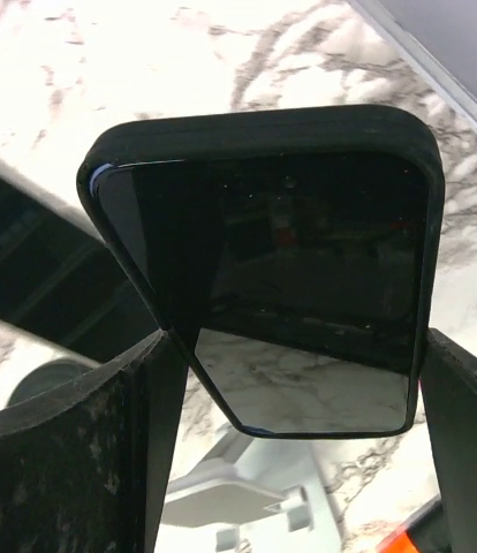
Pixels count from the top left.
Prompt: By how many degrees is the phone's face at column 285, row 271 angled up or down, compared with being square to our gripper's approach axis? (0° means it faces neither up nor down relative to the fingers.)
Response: 1 degree down

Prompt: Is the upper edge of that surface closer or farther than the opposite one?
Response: closer

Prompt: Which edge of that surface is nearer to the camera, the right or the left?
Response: right

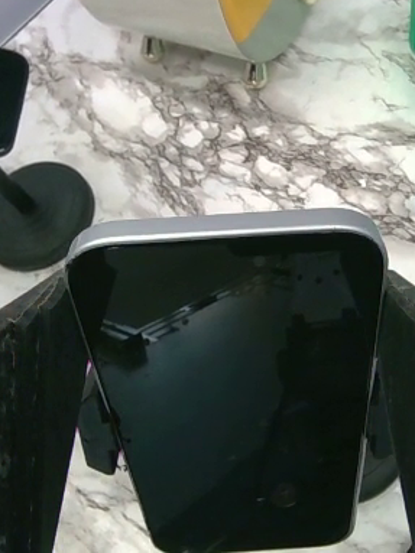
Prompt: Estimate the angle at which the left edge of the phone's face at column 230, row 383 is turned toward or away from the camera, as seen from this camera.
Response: 3 degrees away

